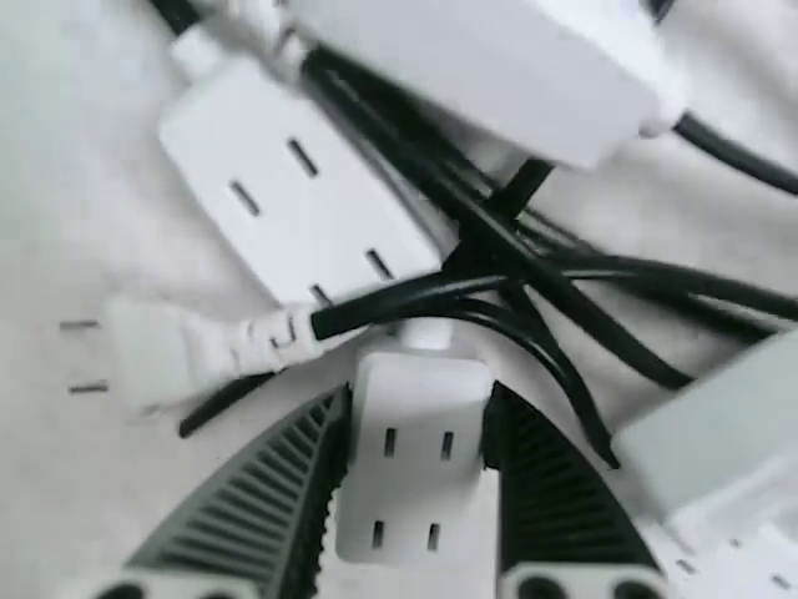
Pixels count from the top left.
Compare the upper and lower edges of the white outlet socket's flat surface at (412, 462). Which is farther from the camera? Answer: lower
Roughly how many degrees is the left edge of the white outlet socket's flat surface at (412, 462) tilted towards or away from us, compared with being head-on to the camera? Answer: towards by 6°
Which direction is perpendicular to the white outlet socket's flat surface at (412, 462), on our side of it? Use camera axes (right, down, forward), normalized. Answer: [0.07, 0.25, -0.97]
